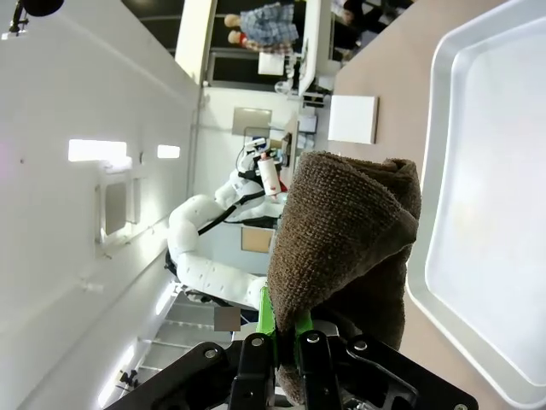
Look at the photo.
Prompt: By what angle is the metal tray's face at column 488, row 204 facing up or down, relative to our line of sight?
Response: up by 8°

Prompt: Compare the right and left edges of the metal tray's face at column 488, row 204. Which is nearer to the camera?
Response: the right edge

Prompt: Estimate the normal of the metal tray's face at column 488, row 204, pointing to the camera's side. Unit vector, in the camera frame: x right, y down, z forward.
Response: (-0.99, -0.09, -0.07)

